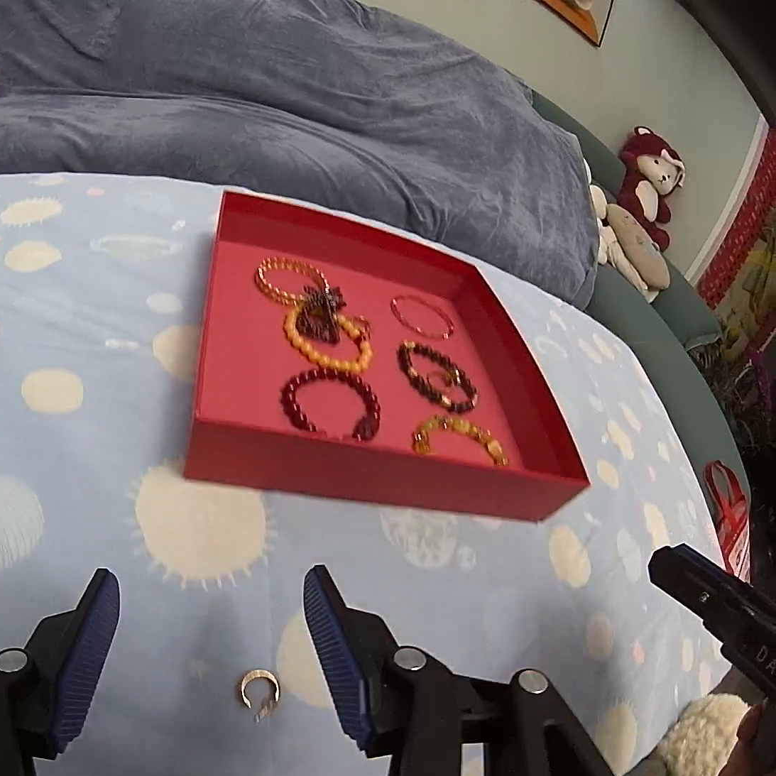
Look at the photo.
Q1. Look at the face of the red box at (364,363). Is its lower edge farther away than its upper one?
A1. no

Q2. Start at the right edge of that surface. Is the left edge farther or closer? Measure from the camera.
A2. closer

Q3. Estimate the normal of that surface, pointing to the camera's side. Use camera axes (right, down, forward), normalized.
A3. (0.45, -0.66, -0.61)

